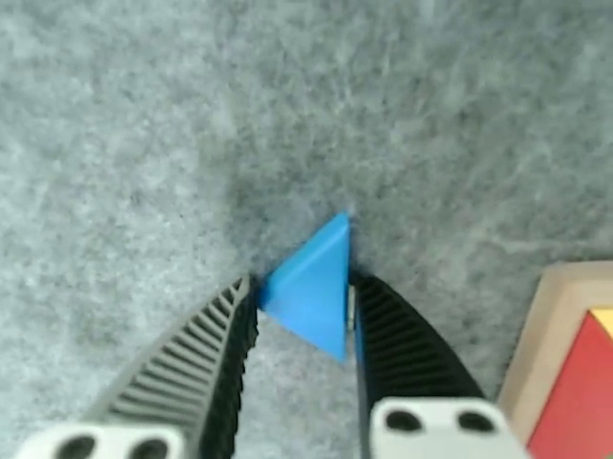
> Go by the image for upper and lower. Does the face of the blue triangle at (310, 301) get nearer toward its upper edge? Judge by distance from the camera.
Yes
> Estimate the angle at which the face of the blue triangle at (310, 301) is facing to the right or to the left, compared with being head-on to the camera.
2 degrees right
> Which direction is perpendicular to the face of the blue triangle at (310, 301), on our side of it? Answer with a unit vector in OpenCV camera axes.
[0.02, 0.50, -0.87]
